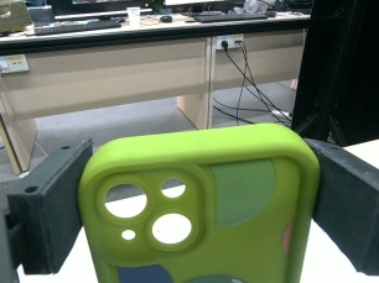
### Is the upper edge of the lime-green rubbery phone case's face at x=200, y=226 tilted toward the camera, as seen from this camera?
Yes.

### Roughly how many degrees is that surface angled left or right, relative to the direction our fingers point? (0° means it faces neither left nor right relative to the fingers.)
3 degrees right.

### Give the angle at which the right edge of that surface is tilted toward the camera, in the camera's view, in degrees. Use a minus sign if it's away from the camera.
-10

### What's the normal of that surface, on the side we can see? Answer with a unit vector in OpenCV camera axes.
x=0.11, y=0.32, z=-0.94

